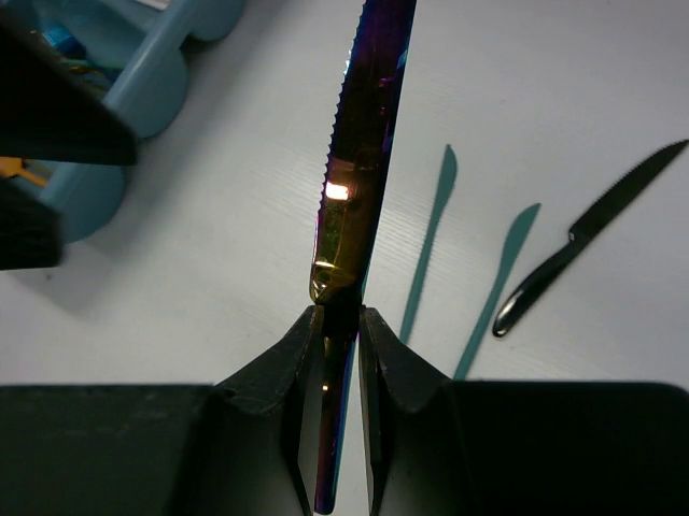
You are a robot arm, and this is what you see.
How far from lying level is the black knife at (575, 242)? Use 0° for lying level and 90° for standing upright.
0 degrees
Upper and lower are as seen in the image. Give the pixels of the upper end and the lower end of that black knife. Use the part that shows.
(679, 135) and (490, 331)
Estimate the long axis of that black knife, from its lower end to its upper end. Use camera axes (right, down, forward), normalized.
[0.70, -0.71, 0.03]
